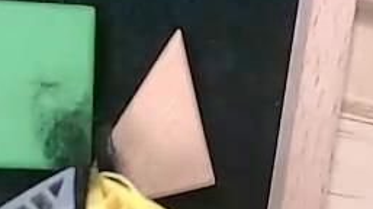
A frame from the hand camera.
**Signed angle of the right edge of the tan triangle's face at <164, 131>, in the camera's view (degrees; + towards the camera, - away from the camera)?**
-8

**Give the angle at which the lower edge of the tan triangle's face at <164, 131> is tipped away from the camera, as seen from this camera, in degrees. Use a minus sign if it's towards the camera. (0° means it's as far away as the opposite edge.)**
-3

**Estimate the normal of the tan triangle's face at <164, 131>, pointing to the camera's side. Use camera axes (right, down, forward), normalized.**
(0.16, -0.09, -0.98)

